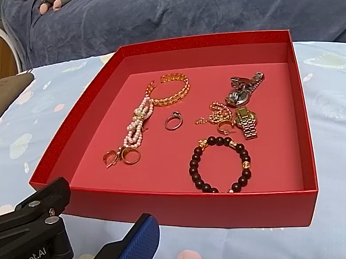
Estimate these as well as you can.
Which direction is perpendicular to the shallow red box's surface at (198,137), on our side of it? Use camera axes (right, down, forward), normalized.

x=-0.27, y=-0.71, z=-0.65

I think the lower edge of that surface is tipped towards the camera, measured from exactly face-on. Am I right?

yes

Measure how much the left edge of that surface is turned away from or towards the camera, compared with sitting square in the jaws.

4 degrees away

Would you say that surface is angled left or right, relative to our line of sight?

left

